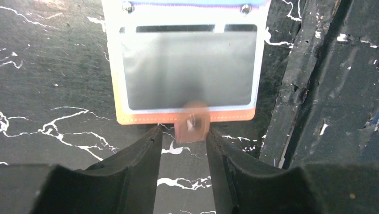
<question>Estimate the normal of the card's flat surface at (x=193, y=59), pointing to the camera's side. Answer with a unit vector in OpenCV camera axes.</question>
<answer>(0.11, 0.31, -0.95)</answer>
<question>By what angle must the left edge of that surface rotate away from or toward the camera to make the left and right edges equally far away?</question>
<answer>Turn it 8 deg away from the camera</answer>
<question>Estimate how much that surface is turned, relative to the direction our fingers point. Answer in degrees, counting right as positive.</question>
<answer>6</answer>
